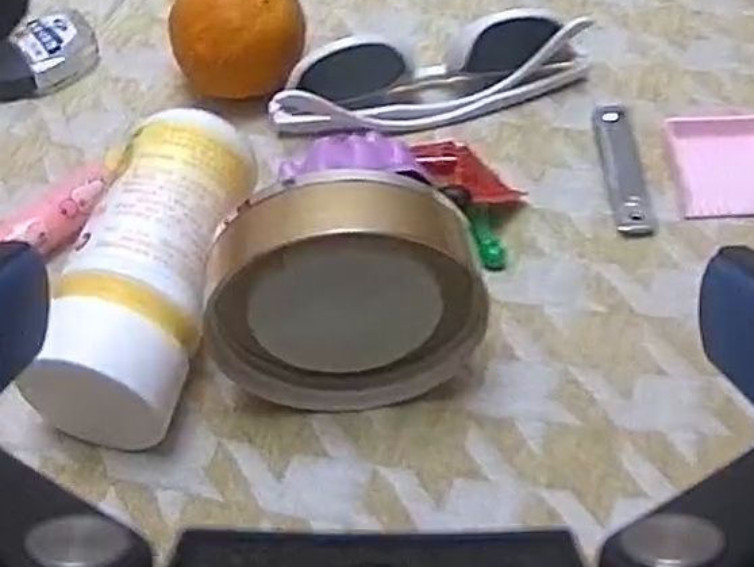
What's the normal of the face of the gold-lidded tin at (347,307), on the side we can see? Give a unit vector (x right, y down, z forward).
x=0.15, y=0.76, z=-0.63

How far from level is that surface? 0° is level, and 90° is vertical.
90°

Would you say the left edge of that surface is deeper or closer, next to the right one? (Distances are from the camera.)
Closer

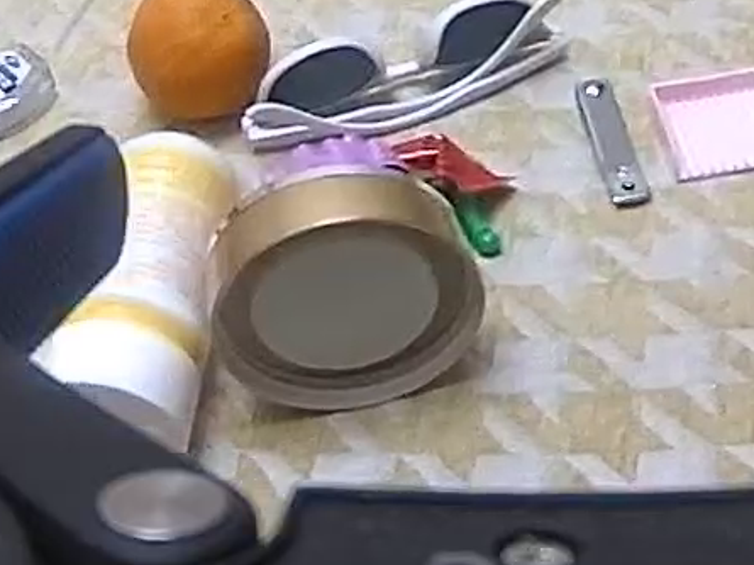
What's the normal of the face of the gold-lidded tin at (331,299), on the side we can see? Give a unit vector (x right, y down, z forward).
x=0.22, y=0.71, z=-0.67

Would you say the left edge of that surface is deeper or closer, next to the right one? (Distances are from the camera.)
Closer

